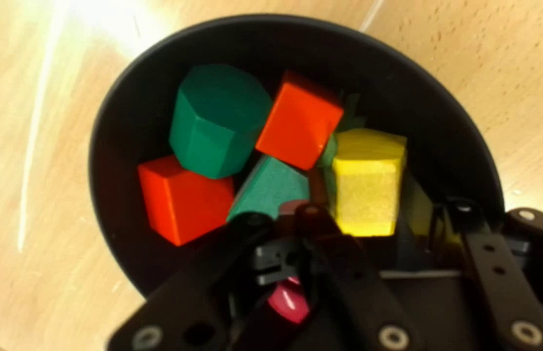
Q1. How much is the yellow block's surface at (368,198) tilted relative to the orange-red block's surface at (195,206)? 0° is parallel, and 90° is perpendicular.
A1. 48 deg

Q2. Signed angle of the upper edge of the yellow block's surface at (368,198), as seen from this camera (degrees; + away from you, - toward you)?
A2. -29

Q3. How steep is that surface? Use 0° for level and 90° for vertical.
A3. 12 deg

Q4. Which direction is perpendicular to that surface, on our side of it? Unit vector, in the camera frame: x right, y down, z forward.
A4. [-0.10, 0.42, -0.90]

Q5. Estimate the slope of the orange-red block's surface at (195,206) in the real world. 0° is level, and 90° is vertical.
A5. 59 deg

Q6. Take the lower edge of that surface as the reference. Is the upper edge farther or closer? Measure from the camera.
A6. closer

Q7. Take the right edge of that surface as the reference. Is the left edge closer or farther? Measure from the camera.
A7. closer

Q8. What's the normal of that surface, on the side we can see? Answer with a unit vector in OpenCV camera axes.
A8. [0.66, 0.33, -0.67]

